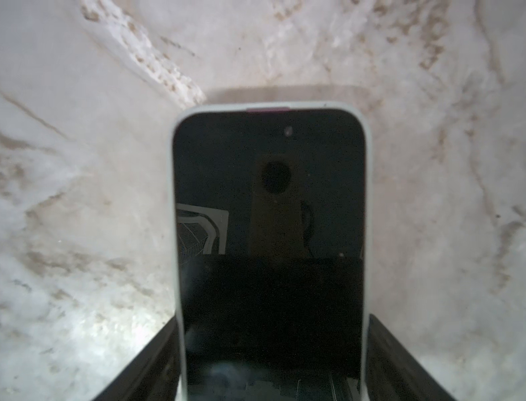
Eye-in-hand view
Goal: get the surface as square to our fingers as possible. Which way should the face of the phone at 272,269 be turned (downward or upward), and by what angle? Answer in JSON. {"turn": "down", "degrees": 22}
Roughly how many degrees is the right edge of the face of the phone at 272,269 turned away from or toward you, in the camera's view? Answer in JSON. {"direction": "none", "degrees": 0}
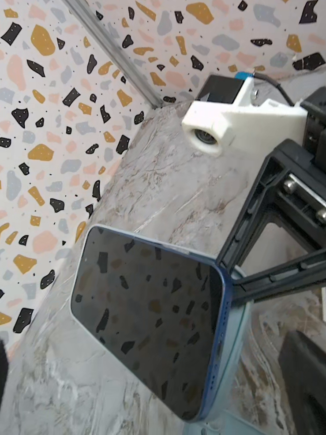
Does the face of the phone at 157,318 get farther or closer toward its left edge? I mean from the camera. Farther
